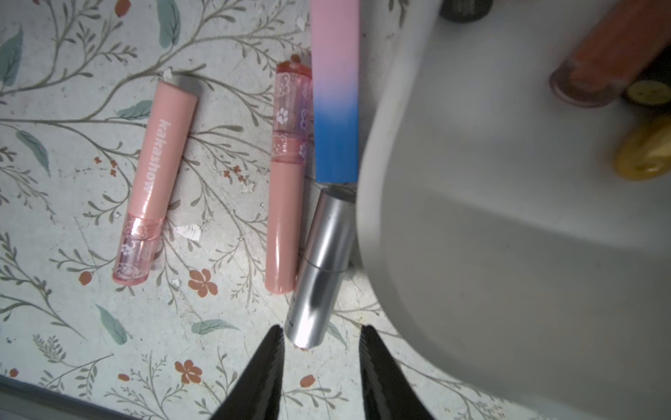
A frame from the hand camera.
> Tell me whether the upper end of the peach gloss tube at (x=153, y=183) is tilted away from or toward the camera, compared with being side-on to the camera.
toward
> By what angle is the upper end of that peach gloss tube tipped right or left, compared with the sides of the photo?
right by 14°
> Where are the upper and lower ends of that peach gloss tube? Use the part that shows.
(x=178, y=87) and (x=127, y=285)
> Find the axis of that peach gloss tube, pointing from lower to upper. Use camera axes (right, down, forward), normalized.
[0.42, -0.88, -0.22]
